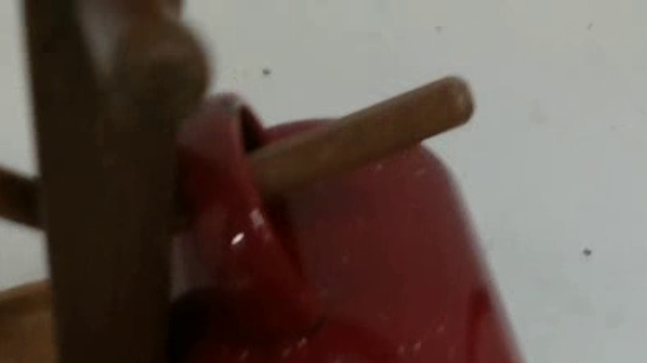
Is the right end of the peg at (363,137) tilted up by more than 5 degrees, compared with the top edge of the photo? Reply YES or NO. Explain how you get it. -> Ends: right (473,96); left (254,178)
Result: YES
